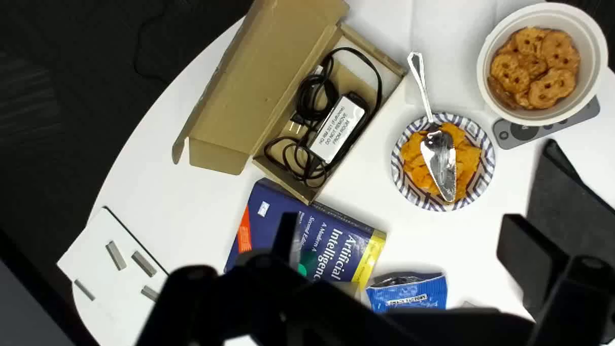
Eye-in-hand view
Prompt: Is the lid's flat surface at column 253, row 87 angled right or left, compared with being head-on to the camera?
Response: right

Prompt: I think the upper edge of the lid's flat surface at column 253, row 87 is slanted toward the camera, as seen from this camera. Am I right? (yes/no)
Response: yes

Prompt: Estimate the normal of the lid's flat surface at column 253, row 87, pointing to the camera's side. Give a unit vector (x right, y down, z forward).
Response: [0.60, 0.62, -0.49]

